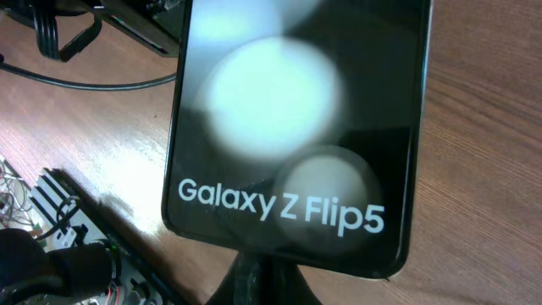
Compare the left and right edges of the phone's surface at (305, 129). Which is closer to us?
right
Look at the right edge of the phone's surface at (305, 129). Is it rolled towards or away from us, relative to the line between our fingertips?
towards
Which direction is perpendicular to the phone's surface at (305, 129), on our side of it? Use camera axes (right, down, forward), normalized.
(-0.28, -0.07, -0.96)
